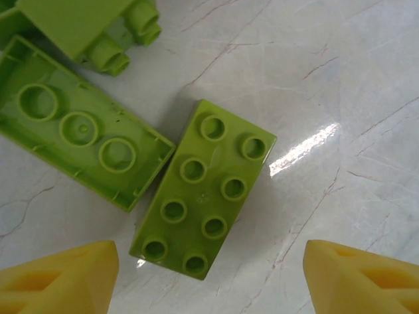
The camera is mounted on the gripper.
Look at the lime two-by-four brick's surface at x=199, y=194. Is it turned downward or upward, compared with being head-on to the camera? down
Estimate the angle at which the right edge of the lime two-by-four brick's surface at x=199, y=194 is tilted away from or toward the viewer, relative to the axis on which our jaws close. 8° away
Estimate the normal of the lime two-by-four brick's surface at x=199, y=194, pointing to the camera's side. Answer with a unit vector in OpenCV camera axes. [0.13, 0.13, -0.98]
